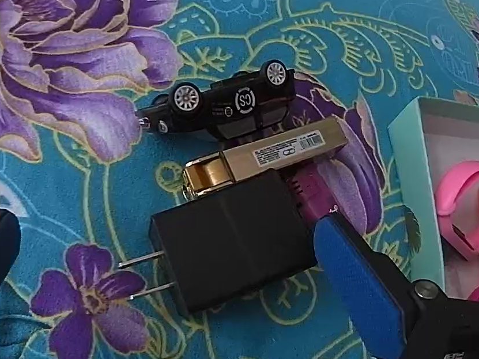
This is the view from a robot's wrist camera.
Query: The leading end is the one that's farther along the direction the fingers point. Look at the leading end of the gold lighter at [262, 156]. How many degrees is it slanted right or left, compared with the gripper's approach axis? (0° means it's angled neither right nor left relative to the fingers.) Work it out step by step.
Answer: Ends: right [343, 128]; left [180, 181]
Axis, left to right (right, down, forward): [0.89, -0.28, 0.37]
Fingers: [-0.21, -0.45, 0.87]
Result: 74 deg right
